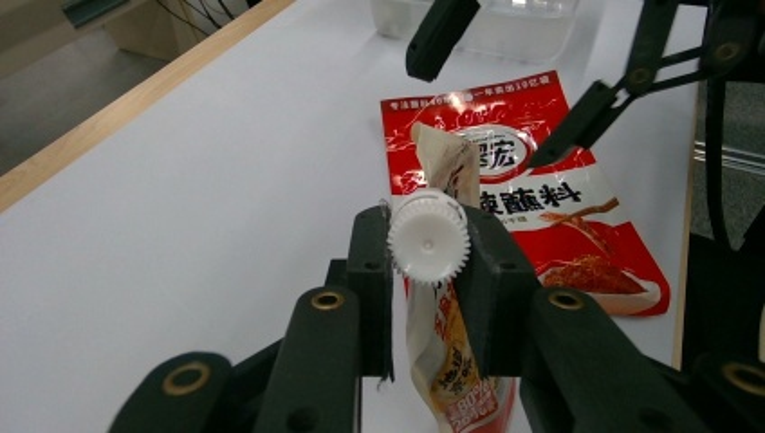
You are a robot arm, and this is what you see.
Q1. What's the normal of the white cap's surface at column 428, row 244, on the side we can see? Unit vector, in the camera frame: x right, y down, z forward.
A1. [-0.02, 0.13, -0.99]

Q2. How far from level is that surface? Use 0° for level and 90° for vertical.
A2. 46 degrees.

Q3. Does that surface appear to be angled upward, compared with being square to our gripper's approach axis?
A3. Yes.

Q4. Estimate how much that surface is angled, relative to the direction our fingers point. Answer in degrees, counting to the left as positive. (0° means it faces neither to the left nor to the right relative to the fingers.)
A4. 1

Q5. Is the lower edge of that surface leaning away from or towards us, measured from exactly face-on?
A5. Away.

